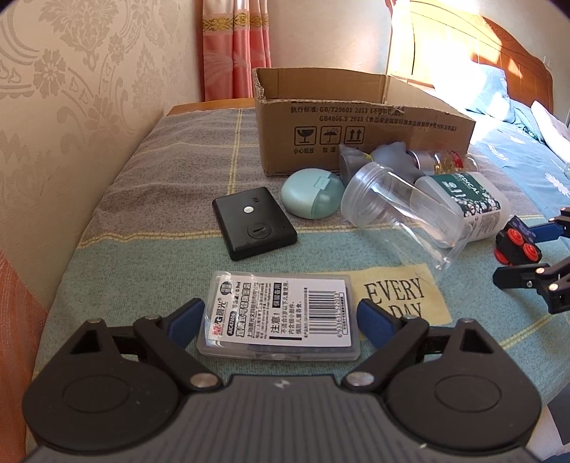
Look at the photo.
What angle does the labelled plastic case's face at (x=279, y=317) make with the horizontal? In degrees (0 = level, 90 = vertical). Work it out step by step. Normal (right, down, forward): x=0.03, y=-0.70, z=-0.71
Up: x=0.03, y=-0.72, z=-0.70
Result: 1°
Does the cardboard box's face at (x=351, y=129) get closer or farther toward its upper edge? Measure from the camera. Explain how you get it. Normal (right, down, forward): x=0.16, y=0.69, z=-0.71
Result: closer
